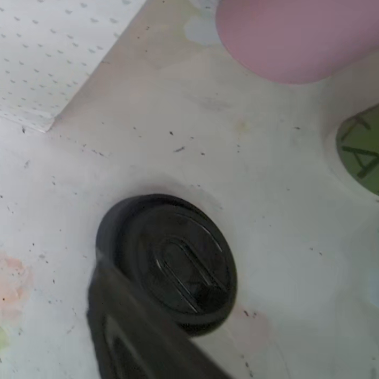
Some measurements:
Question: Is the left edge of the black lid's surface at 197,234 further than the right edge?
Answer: no

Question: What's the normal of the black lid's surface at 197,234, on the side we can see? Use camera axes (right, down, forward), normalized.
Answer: x=0.48, y=-0.18, z=-0.86

